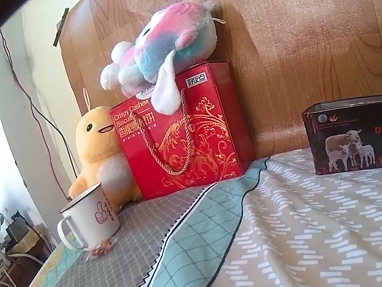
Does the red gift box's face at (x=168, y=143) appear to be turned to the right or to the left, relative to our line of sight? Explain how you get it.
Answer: Normal (right, down, forward): (-0.37, 0.27, -0.89)
Result: Left
